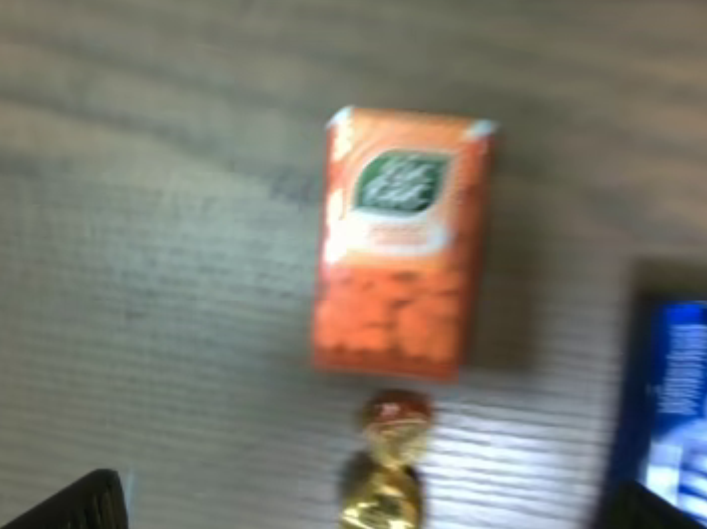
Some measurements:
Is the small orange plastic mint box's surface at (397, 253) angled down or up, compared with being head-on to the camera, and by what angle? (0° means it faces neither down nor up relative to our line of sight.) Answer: 5° down
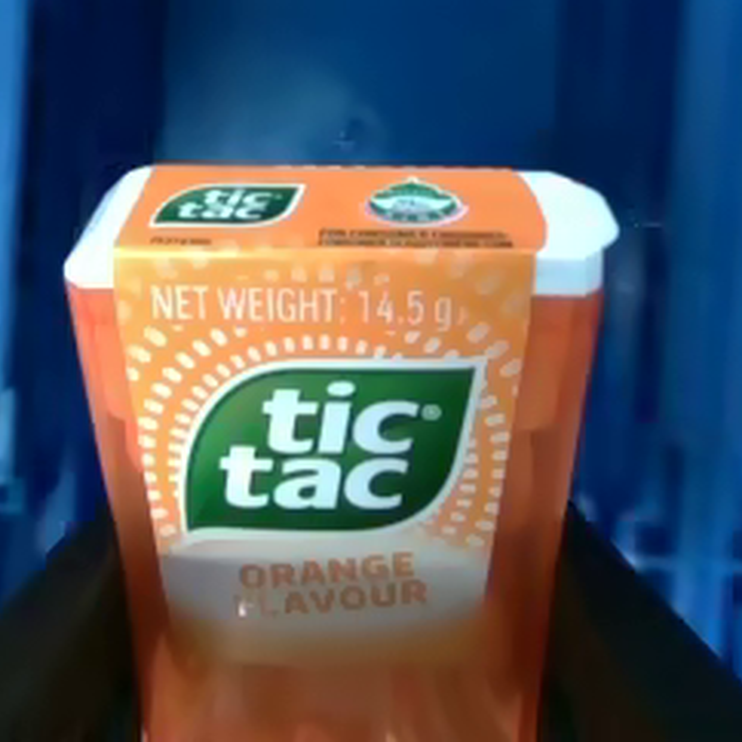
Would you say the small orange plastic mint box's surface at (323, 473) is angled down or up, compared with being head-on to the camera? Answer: down
